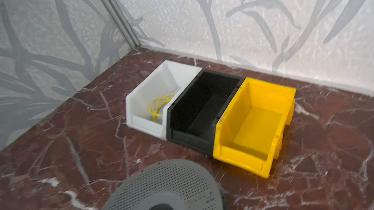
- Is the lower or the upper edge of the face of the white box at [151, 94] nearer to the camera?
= The upper edge
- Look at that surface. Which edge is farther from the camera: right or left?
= The right edge
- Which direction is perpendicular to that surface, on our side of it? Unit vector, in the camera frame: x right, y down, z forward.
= x=0.71, y=0.15, z=-0.69
